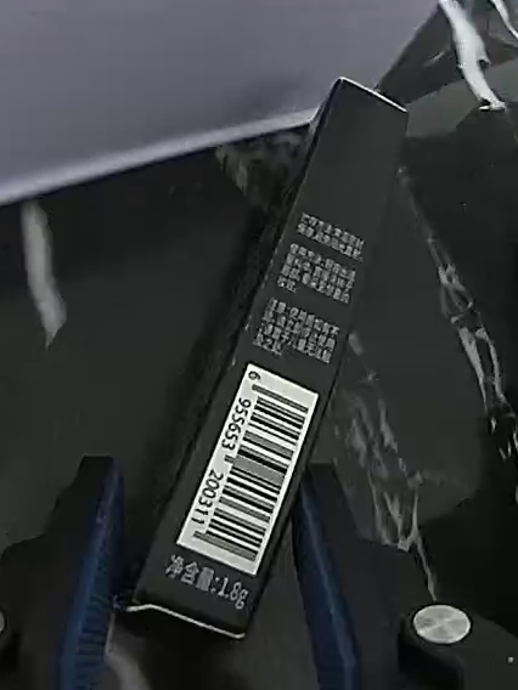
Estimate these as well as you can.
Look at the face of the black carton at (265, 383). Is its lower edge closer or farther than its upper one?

closer

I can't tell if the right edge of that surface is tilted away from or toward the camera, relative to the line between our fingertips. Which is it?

away from the camera

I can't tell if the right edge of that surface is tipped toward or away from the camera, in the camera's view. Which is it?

away from the camera

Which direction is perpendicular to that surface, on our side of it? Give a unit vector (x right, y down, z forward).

(0.27, -0.45, -0.85)

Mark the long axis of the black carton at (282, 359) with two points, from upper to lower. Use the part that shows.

(369, 88) and (186, 628)

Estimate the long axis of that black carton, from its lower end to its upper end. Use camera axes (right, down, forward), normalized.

(0.29, -0.80, 0.52)

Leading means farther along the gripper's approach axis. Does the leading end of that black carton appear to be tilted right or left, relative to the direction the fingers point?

right

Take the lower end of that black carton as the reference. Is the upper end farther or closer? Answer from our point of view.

farther

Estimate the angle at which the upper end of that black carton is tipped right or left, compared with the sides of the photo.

right by 19°

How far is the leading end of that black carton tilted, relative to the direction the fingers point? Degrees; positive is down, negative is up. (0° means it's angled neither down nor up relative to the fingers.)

-39

